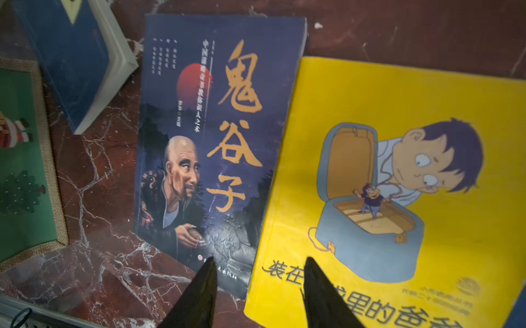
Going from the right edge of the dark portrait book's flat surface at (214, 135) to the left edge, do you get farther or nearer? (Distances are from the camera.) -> farther
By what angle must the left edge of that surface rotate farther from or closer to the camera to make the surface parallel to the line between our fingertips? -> turn it 21 deg closer to the camera
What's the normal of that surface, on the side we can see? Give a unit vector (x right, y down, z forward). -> [-0.34, 0.16, -0.93]
